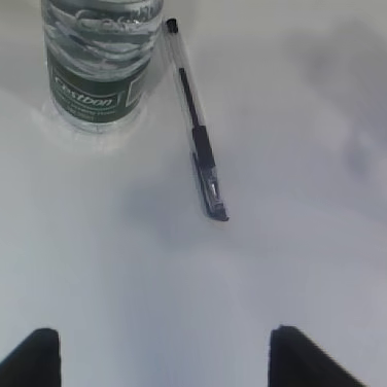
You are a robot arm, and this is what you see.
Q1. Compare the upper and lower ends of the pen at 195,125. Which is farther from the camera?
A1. Upper

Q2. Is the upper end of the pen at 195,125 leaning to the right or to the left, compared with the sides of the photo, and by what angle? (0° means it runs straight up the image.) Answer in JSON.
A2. {"direction": "left", "degrees": 14}

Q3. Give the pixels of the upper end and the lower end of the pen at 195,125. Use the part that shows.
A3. 169,19 and 219,222

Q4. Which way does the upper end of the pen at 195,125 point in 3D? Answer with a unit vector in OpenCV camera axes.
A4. x=-0.22, y=-0.93, z=0.28

